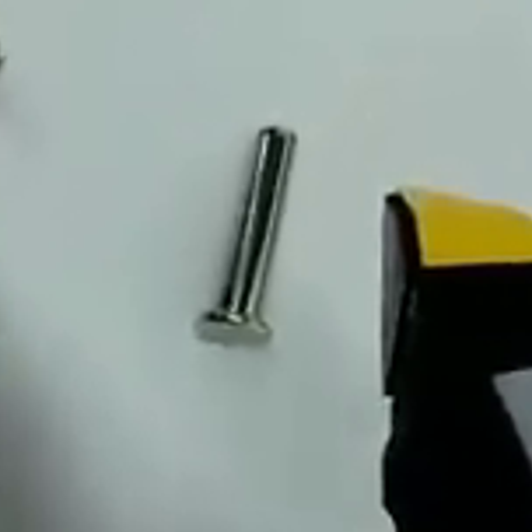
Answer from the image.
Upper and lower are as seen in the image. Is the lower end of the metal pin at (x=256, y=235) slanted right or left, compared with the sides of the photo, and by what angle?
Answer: 12° left
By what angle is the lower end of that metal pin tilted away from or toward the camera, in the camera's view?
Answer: 27° toward
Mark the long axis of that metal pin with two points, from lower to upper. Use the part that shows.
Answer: (x=230, y=343) and (x=278, y=127)
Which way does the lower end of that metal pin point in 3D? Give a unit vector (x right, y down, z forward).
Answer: (-0.17, 0.90, -0.41)
